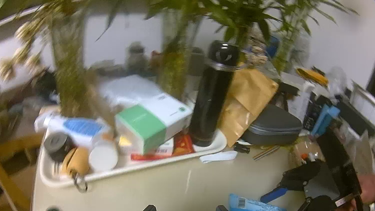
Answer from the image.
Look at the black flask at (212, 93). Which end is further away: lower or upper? lower
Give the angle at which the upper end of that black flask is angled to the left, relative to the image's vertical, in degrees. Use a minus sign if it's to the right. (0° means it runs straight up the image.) -15
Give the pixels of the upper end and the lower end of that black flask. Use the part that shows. (226, 42) and (198, 145)
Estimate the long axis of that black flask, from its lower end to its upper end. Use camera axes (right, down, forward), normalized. [0.17, -0.88, -0.44]
